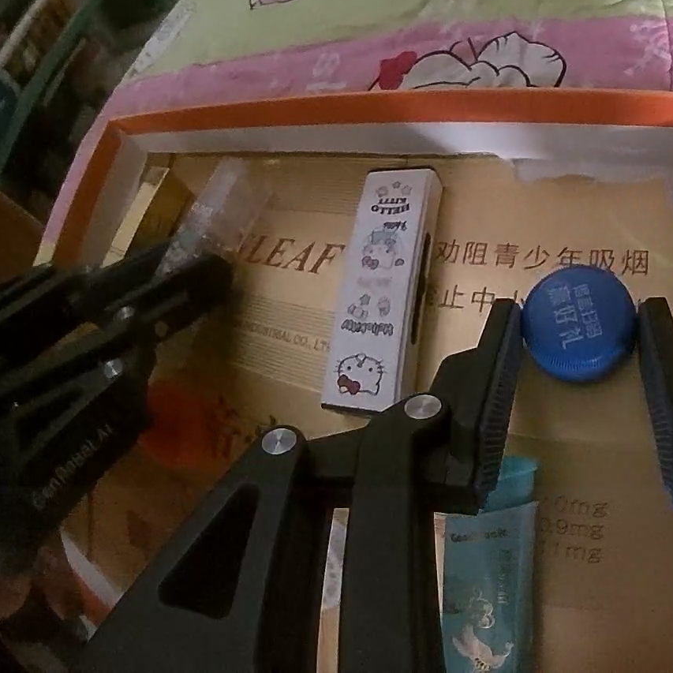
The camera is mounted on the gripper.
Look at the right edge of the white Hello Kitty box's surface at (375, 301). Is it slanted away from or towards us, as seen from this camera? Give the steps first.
Normal (right, down, forward): (-0.52, -0.28, -0.81)
Result: towards
